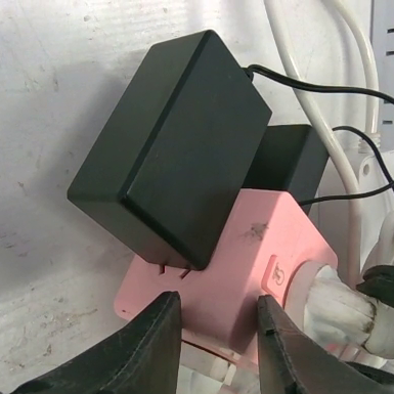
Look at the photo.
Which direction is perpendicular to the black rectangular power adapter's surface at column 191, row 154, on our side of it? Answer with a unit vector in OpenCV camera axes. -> [0.68, -0.03, -0.74]
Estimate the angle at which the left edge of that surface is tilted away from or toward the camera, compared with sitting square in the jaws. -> toward the camera by 48°
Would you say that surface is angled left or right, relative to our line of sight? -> right
